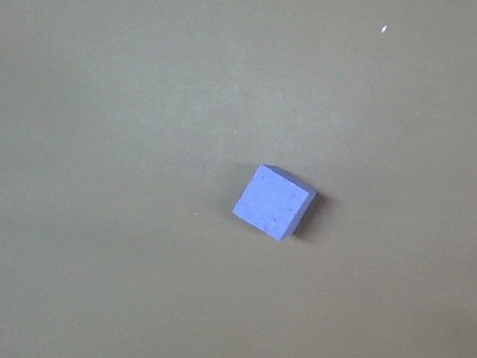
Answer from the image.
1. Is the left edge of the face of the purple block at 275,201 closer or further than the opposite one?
Further.
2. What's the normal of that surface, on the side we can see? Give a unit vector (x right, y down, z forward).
(-0.31, 0.00, -0.95)
